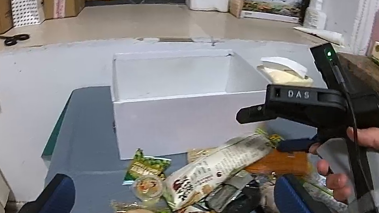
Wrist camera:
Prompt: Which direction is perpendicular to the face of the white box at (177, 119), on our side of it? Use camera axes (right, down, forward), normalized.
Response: (0.26, 0.55, -0.79)

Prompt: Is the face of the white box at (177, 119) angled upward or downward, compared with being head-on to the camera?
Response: Down.

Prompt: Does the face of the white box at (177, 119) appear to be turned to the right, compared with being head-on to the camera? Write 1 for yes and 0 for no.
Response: 1

